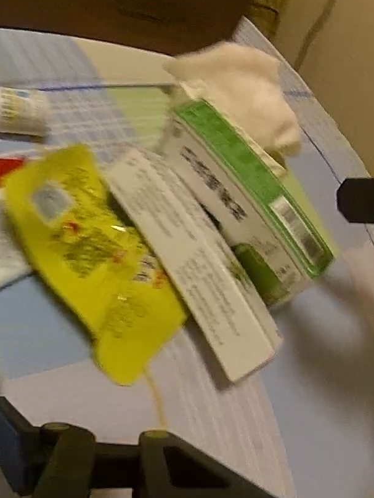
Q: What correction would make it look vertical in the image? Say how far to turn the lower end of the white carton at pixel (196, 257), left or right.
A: turn it left by 32 degrees
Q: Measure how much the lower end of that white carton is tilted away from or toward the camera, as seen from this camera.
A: toward the camera by 10 degrees
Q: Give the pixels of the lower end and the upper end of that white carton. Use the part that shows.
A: (256, 368) and (123, 153)
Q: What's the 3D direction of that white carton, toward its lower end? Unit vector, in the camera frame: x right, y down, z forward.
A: [0.55, 0.81, -0.19]
